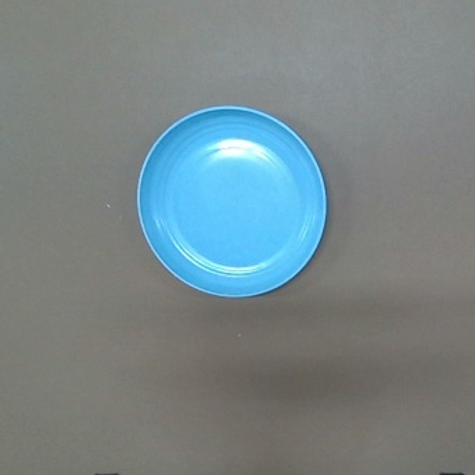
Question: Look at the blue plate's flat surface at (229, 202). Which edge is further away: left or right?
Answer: Left

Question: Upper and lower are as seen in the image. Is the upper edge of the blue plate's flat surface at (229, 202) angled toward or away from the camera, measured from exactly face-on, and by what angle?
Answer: 3° toward

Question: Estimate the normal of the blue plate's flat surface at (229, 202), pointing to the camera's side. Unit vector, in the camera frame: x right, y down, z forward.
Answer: x=-0.15, y=0.12, z=-0.98

